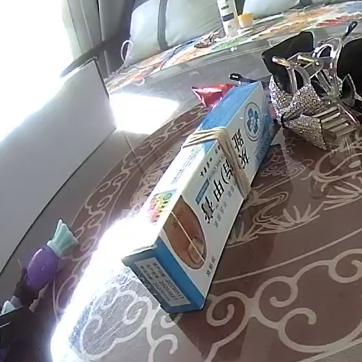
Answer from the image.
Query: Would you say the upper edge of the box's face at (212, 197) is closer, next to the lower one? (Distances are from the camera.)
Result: No
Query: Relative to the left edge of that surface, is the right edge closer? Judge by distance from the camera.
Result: No
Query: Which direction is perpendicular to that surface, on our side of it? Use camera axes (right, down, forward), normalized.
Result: x=0.78, y=-0.19, z=-0.60
